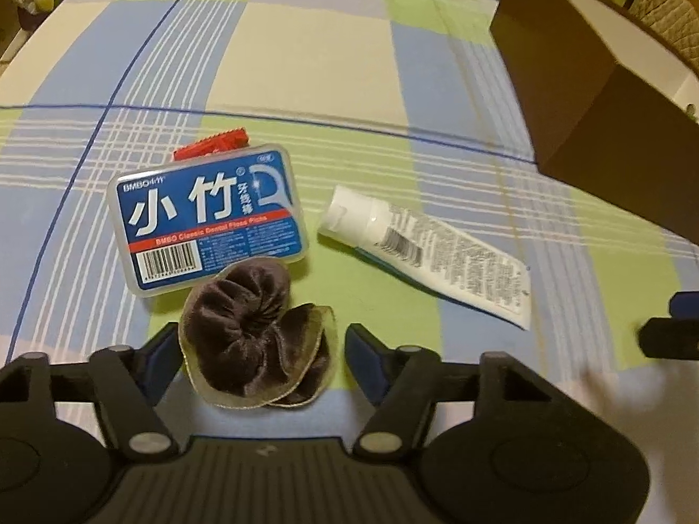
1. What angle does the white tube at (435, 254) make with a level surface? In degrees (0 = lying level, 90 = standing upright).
11°
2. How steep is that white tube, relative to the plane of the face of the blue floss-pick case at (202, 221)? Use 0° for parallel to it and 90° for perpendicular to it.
7°
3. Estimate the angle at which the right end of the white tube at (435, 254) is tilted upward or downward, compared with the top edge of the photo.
Down by 25°
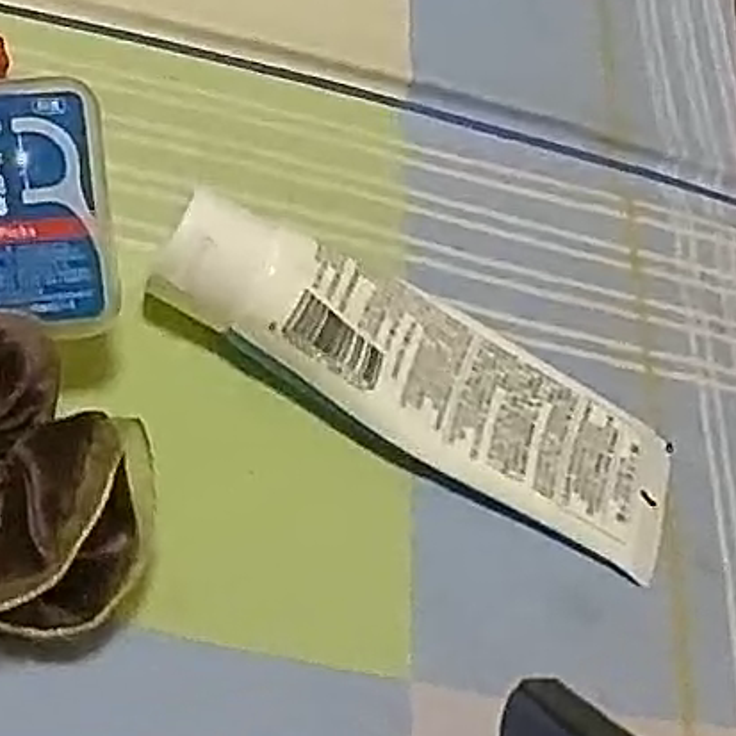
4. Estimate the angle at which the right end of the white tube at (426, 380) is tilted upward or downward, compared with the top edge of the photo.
Down by 30°
